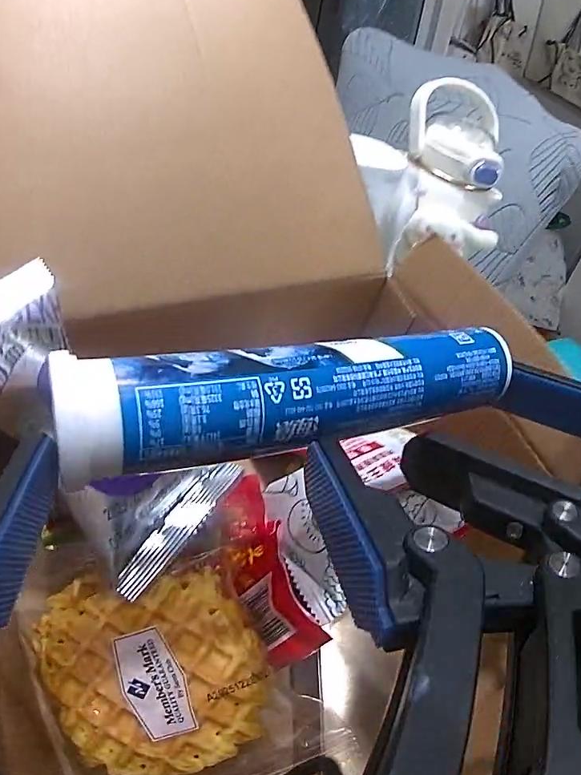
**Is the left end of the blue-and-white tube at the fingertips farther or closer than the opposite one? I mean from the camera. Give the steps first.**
Ends: left (51, 428); right (511, 360)
Axis, right to left (right, down, forward): x=-0.87, y=0.11, z=-0.49
Result: Closer.

